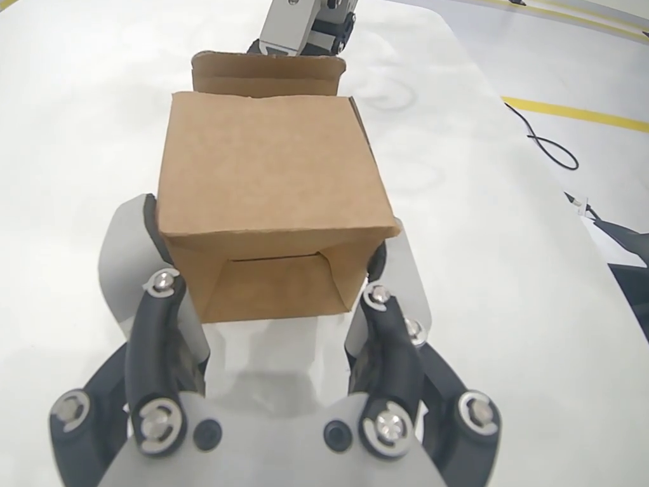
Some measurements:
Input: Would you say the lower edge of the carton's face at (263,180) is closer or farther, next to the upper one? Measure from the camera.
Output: closer
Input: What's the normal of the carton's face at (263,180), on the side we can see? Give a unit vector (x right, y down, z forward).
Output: x=0.15, y=-0.54, z=-0.82
